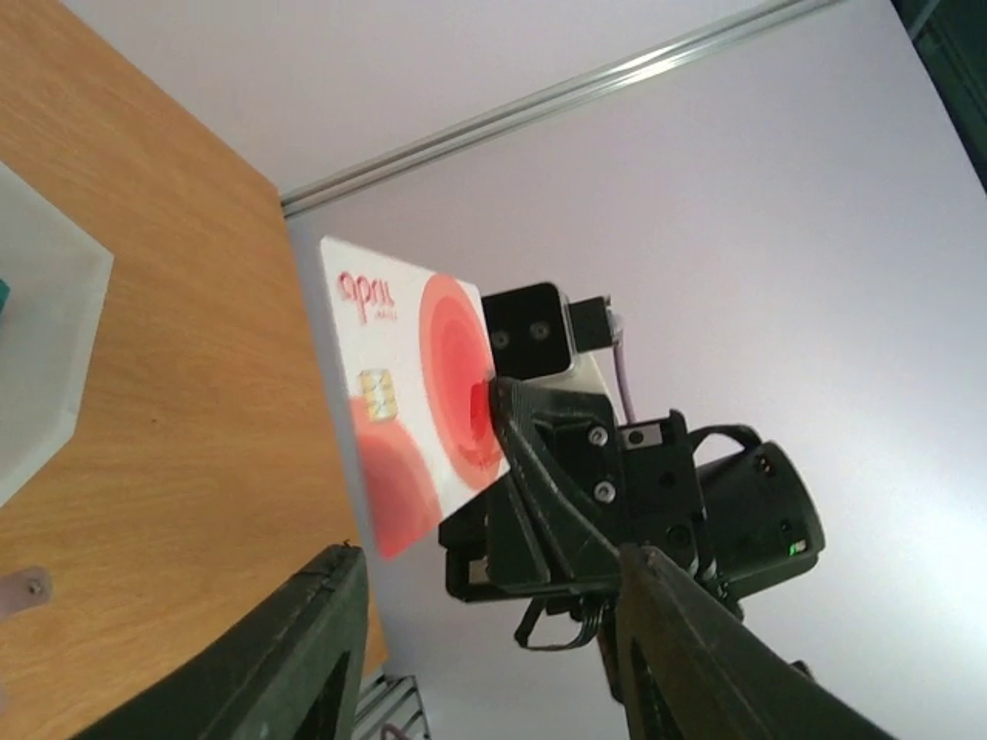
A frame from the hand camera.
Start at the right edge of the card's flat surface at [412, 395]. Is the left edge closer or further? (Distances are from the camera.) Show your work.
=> Normal (right, down, forward): (0.95, -0.18, -0.27)
Result: closer
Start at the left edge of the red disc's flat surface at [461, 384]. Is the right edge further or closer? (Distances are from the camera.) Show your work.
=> Normal (right, down, forward): (0.95, -0.18, -0.27)
Result: further
